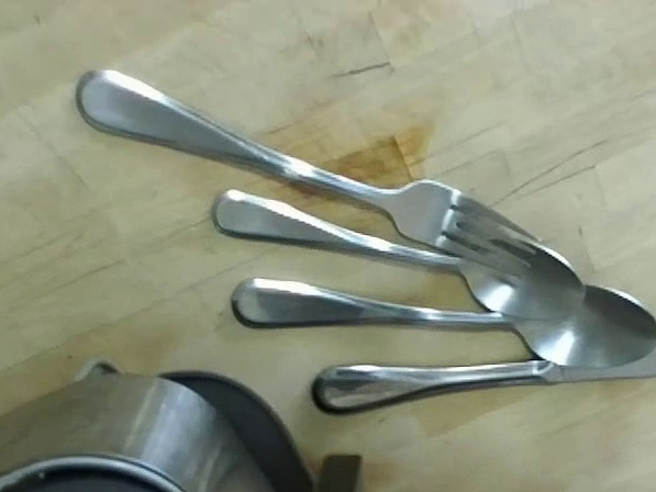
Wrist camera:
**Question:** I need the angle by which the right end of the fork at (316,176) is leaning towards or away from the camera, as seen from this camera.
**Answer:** away by 1°

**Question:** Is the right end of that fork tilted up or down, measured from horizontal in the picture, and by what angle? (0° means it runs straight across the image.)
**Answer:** down by 19°

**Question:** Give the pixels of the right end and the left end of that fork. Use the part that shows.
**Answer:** (531,250) and (75,92)

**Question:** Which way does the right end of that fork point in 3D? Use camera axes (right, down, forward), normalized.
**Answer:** x=0.95, y=0.30, z=0.06

